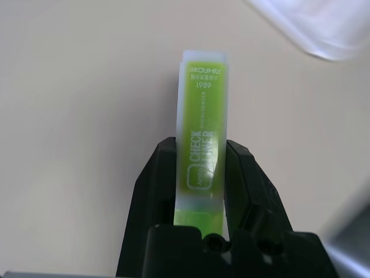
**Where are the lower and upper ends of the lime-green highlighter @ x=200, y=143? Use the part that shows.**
x=197, y=236 and x=202, y=50

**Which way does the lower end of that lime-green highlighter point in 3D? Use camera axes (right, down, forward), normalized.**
[-0.03, 1.00, -0.09]

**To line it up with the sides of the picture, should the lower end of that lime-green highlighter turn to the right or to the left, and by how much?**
turn it to the right by 2 degrees

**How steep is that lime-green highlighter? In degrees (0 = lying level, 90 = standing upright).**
3 degrees

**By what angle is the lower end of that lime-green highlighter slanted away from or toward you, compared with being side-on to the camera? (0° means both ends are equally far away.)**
toward me by 5 degrees

